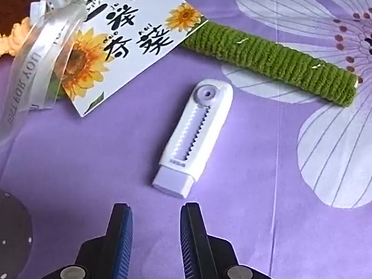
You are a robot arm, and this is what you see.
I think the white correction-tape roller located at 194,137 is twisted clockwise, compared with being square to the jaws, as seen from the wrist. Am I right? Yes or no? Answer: Yes.
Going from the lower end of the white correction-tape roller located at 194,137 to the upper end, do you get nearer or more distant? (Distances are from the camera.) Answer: More distant.
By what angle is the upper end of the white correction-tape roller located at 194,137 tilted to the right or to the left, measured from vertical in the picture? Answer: 26° right.
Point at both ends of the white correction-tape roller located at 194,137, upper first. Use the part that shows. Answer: 221,79 and 166,193
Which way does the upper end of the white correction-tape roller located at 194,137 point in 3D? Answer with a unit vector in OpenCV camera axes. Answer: (0.42, -0.85, 0.31)
